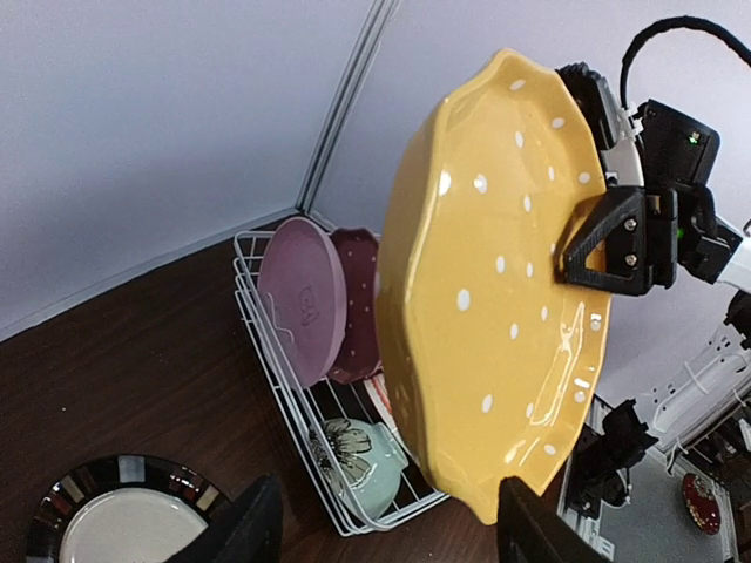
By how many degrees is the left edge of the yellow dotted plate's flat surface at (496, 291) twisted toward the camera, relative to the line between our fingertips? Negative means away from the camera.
45
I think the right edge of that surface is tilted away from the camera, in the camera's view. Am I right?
yes
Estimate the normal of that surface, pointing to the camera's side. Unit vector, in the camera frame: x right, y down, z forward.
x=0.68, y=0.07, z=-0.73
